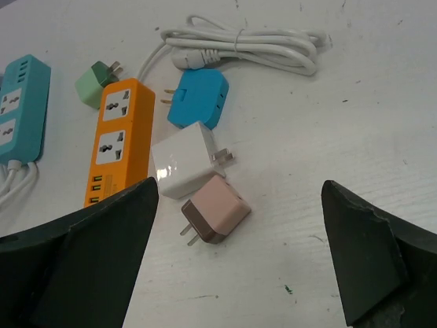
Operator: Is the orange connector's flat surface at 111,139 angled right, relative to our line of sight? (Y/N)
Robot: N
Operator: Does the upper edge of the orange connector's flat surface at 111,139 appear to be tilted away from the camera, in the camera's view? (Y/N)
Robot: Y
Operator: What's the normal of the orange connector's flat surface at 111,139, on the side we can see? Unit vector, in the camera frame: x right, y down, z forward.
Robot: (-0.44, -0.30, -0.85)
